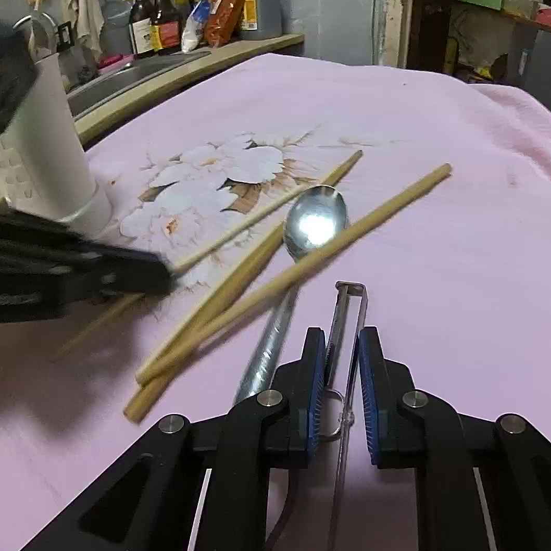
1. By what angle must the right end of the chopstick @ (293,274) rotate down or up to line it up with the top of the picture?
turn it 34 deg down
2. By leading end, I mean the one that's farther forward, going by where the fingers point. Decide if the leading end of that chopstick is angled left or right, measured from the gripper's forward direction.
right
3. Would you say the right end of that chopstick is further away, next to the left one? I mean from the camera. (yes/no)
yes
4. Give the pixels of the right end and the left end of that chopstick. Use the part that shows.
(452,167) and (137,381)
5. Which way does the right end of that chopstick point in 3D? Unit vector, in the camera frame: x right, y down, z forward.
[0.80, -0.53, 0.27]
